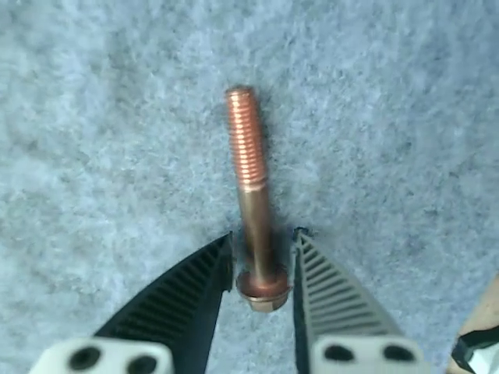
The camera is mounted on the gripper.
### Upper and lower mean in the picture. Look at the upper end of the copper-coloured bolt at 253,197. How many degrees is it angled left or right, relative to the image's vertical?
6° left

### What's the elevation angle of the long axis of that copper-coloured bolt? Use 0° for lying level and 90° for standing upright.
4°

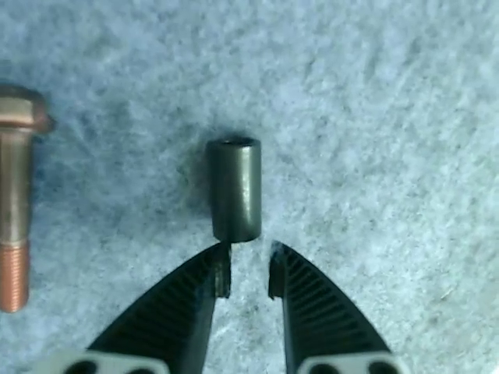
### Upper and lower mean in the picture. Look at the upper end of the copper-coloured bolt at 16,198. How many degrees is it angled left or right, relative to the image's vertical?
2° right

